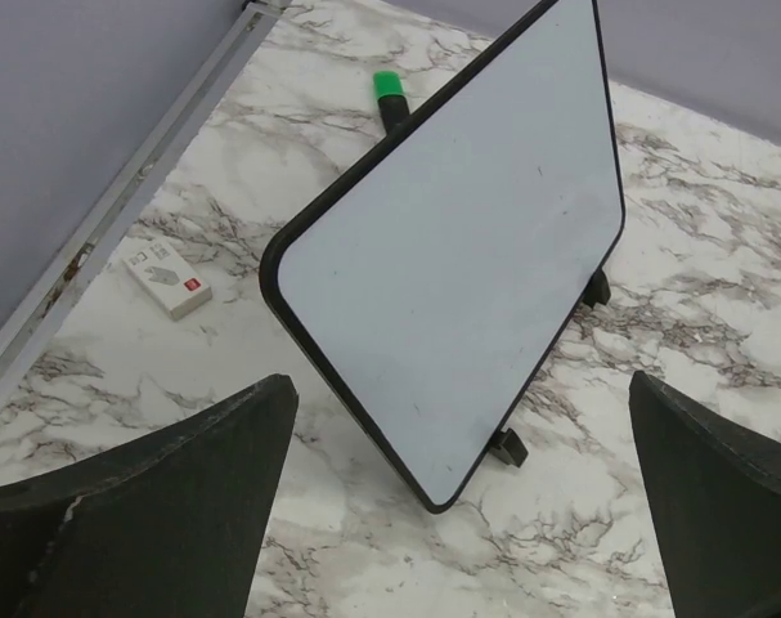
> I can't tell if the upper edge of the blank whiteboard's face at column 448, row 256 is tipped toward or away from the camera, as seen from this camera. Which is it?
toward
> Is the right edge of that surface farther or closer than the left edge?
farther
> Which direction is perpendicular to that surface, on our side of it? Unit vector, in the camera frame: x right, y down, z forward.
[0.71, 0.19, -0.68]
